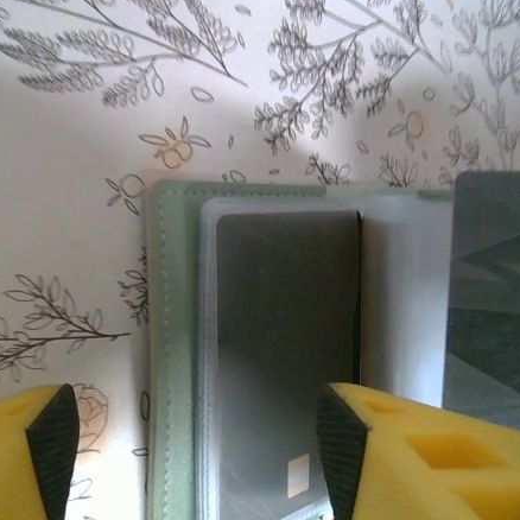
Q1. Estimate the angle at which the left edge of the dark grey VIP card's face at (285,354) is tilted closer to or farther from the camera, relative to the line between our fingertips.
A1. 30 degrees closer

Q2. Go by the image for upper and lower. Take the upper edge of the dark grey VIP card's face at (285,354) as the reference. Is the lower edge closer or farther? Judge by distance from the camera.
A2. farther

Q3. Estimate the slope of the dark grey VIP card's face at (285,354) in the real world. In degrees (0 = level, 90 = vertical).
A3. 1 degree

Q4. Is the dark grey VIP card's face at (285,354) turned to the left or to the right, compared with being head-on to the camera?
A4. right

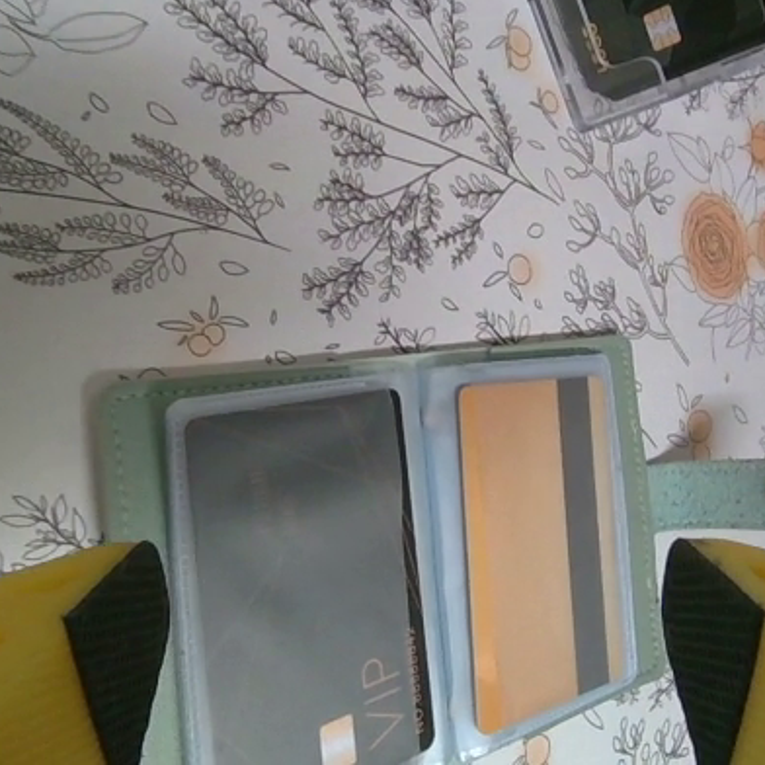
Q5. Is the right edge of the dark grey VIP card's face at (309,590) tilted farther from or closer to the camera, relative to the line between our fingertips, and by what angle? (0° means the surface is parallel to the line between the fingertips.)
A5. 35 degrees farther

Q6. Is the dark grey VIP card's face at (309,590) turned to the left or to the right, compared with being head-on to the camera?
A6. right

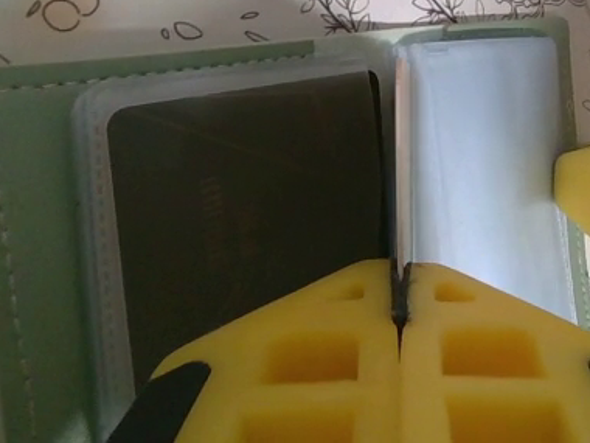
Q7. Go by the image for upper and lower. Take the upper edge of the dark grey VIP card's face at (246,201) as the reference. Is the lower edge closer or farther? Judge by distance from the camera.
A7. farther

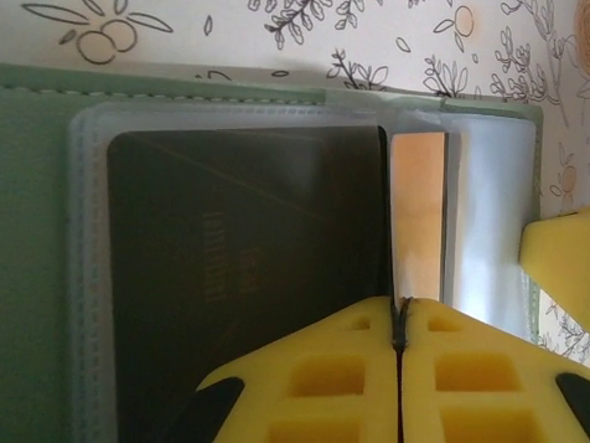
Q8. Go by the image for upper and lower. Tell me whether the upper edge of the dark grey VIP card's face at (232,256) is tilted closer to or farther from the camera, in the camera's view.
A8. closer

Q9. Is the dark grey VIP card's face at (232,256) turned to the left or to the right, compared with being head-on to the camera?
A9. right

